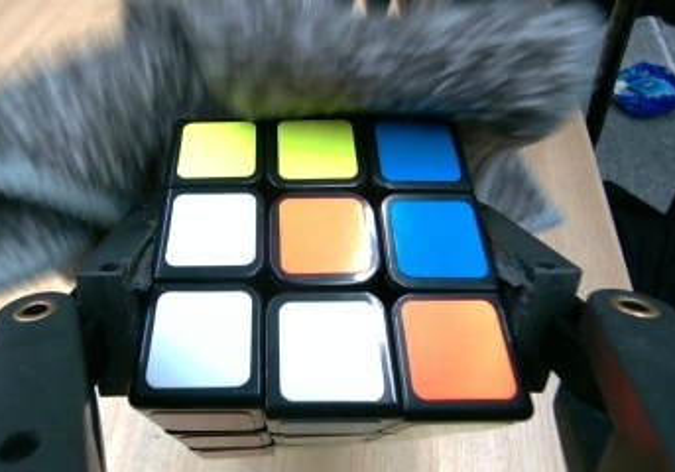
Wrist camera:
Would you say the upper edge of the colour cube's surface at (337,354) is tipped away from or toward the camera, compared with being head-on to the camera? Away from the camera.
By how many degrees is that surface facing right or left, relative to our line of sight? 5 degrees right.
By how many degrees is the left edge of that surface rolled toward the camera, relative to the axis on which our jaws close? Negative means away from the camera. -2
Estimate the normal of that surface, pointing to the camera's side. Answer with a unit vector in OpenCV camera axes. x=0.08, y=-0.52, z=-0.85
